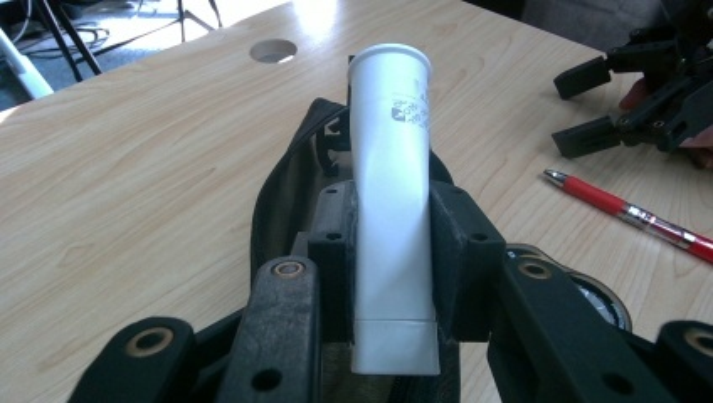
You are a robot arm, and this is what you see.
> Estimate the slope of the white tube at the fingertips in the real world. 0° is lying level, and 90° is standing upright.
20°.
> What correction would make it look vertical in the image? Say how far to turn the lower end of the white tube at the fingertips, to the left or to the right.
Turn it to the left by 2°.
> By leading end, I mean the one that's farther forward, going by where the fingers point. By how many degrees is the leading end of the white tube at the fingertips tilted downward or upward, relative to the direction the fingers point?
Upward by 53°.
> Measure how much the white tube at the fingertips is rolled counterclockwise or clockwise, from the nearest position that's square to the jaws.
0°.
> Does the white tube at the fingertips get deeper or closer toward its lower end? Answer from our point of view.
Closer.
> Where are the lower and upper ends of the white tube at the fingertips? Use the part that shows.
(398, 374) and (386, 44)
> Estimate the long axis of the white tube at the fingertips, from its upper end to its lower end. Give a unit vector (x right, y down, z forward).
(0.00, 0.94, -0.34)
